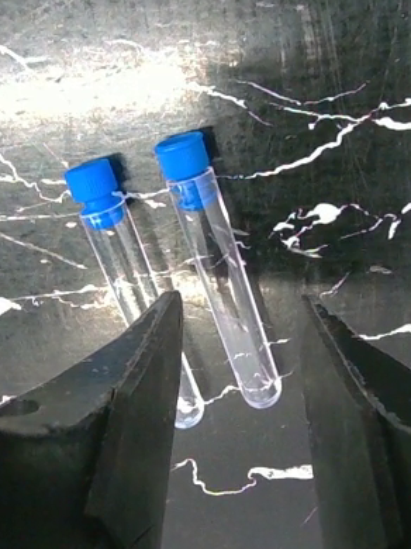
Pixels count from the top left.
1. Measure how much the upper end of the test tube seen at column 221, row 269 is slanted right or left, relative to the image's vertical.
Left by 18°
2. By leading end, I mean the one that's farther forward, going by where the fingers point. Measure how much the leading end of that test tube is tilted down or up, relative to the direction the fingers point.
Up by 68°
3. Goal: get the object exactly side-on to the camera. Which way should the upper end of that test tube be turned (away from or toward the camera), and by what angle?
Turn it away from the camera by 32°
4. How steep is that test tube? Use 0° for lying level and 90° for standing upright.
7°
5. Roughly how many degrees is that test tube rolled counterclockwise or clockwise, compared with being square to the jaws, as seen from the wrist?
Counterclockwise by 15°
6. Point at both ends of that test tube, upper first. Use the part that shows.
column 177, row 135 and column 265, row 407
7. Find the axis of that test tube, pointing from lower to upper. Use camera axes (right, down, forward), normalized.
(-0.28, -0.82, -0.49)
